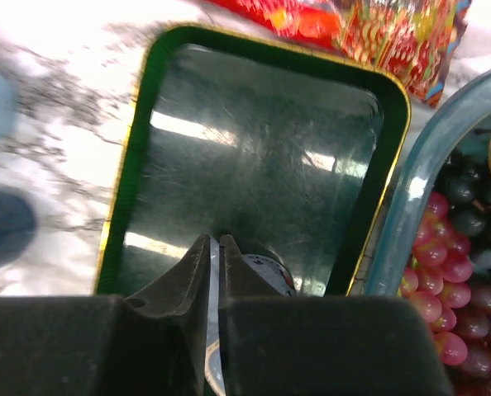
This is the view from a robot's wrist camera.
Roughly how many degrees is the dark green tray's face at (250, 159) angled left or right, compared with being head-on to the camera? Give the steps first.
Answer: Normal (right, down, forward): [-0.05, 0.14, -0.99]
Result: Left by 2°
